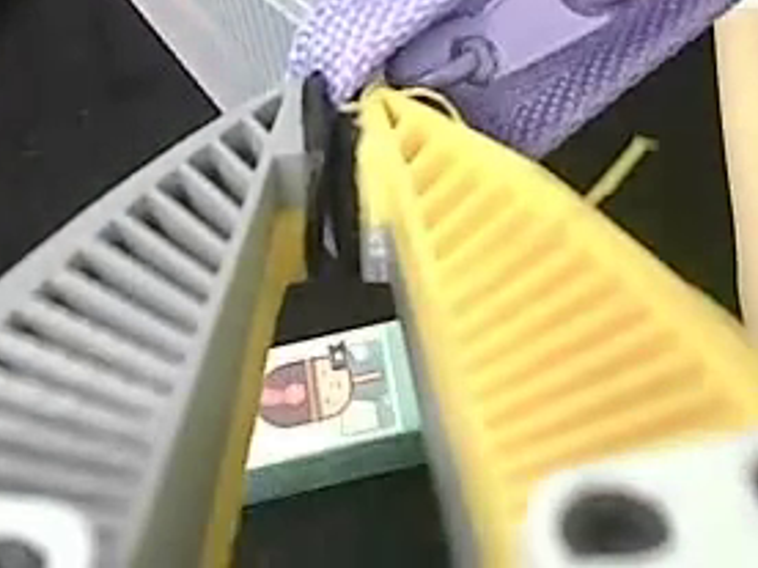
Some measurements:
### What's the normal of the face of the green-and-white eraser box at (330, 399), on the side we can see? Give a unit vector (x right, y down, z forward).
(-0.15, -0.39, -0.91)

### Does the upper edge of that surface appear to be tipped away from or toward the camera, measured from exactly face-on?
Away.

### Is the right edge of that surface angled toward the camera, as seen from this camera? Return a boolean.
True

